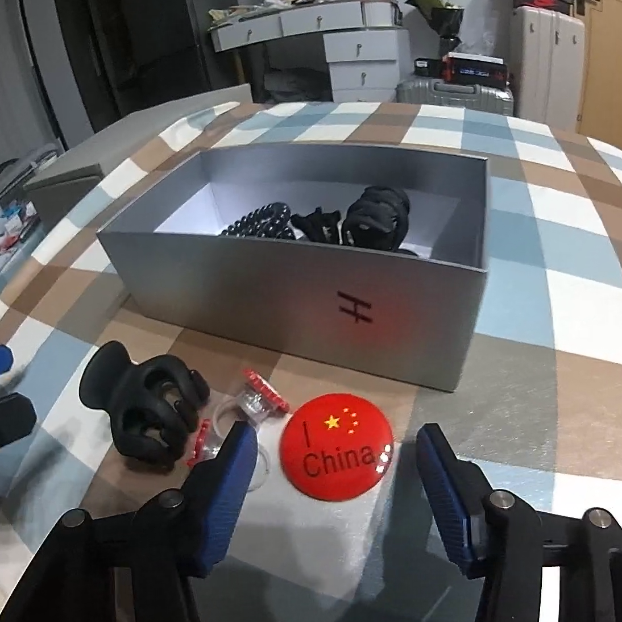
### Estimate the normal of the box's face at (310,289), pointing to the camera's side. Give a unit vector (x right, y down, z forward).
(-0.39, 0.69, -0.61)

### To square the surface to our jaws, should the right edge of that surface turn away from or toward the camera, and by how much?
turn it away from the camera by 20°

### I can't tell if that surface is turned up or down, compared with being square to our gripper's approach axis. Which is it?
down

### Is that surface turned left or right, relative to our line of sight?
left

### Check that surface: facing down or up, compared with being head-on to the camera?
down

